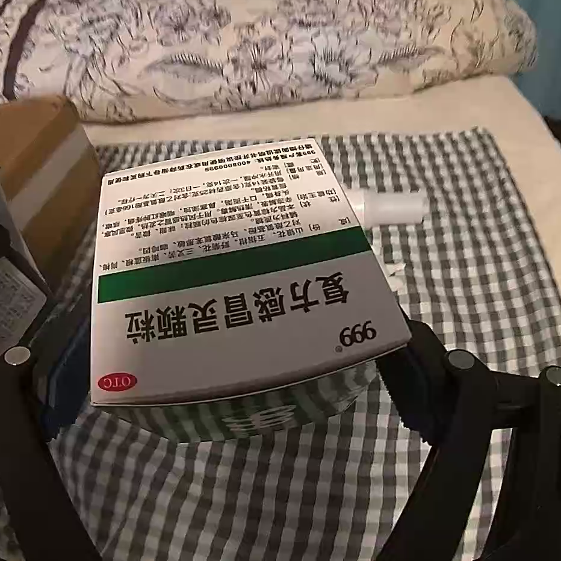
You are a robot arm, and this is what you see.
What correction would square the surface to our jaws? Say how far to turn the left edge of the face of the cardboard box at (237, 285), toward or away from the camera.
turn it toward the camera by 4 degrees

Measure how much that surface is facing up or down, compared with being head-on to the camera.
up by 29 degrees

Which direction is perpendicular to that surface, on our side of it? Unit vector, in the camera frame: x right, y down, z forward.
[0.02, -0.49, -0.87]

